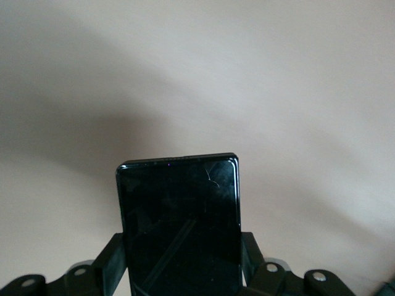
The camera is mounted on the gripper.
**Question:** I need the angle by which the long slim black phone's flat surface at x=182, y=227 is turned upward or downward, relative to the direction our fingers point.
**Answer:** Downward by 1 deg

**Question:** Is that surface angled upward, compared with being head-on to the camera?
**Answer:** No

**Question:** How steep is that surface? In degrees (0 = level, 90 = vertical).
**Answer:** 17 deg

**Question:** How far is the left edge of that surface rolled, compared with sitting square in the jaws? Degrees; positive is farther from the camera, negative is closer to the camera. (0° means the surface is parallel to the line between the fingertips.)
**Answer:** -2

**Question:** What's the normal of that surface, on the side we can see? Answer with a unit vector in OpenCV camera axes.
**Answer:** (0.03, 0.10, -0.99)

